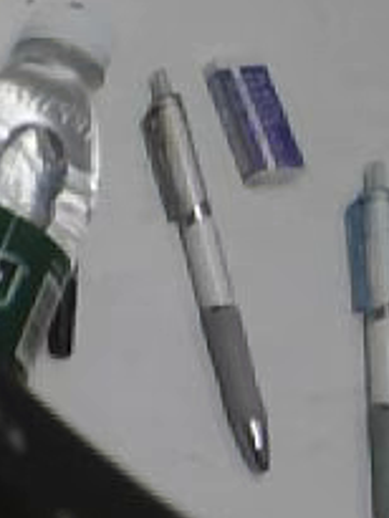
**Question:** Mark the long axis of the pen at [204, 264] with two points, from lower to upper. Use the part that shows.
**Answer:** [264, 470] and [149, 73]

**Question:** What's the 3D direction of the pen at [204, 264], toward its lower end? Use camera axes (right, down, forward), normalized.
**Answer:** x=0.22, y=0.95, z=-0.23

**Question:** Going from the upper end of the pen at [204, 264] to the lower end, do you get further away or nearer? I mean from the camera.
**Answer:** nearer

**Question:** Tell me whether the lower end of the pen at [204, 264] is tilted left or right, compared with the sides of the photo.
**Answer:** right

